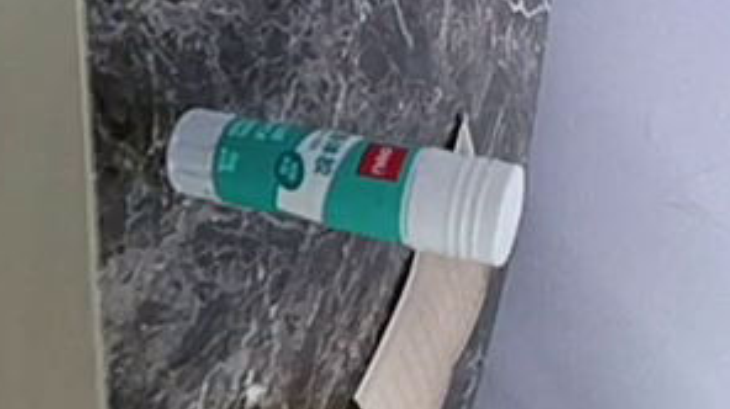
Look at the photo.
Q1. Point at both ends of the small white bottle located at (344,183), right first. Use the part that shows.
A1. (519,218) and (168,149)

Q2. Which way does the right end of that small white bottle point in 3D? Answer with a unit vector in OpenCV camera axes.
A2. [0.92, 0.19, -0.35]

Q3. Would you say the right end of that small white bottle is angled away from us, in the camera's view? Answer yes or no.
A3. No.

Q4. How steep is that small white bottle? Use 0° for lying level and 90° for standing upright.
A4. 90°.

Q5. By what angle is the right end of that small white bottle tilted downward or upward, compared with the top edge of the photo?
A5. Down by 11°.

